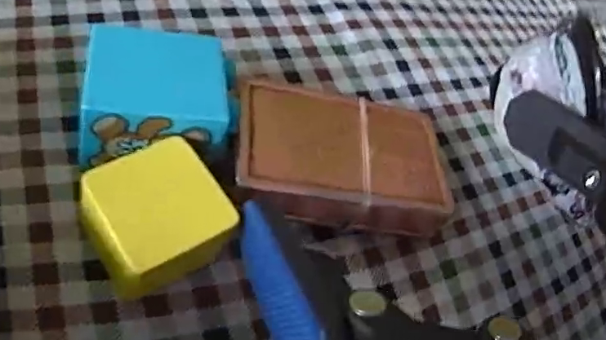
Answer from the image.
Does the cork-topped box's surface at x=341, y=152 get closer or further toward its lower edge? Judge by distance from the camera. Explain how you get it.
Normal (right, down, forward): (0.35, -0.54, -0.77)
Result: Closer.

